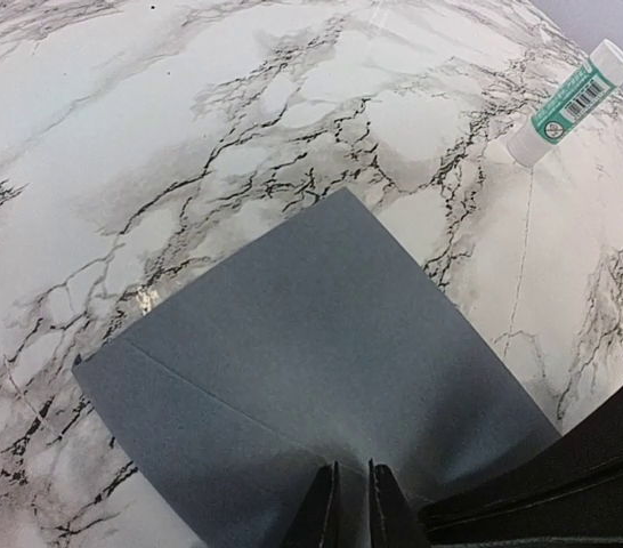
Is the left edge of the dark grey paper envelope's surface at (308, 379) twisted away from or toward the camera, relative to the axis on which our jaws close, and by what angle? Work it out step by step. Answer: Normal (right, down, forward): (0.22, -0.40, -0.89)
Line between the fingertips: (0.99, -0.02, -0.11)
Result: Toward by 19°.
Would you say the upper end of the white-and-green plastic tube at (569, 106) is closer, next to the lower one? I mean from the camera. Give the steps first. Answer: Ends: upper (622, 52); lower (515, 159)
Axis, lower to upper (right, down, forward): (0.22, -0.39, -0.90)
Result: Yes.
